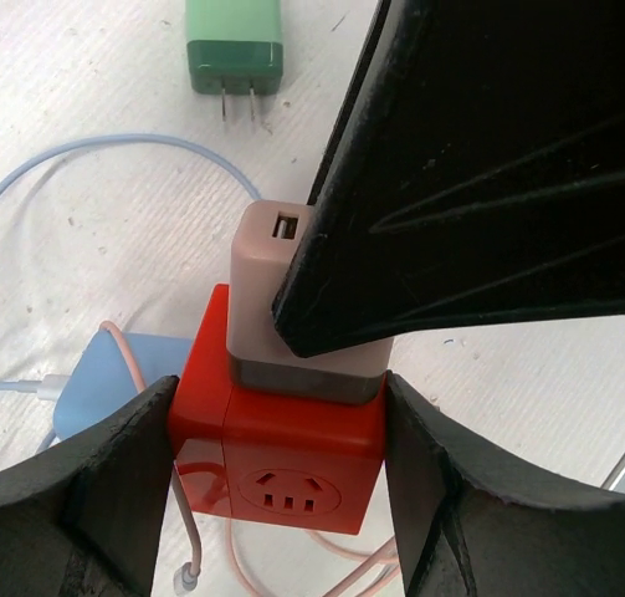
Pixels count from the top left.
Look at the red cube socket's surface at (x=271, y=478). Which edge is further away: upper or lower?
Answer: The lower edge
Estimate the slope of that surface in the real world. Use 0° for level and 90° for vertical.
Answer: 41°
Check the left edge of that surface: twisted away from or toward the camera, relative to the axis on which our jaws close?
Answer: Away from the camera
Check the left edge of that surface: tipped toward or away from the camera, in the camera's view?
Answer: Away from the camera
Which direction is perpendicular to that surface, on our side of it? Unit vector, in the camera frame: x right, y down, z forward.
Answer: (-0.13, 0.64, -0.76)
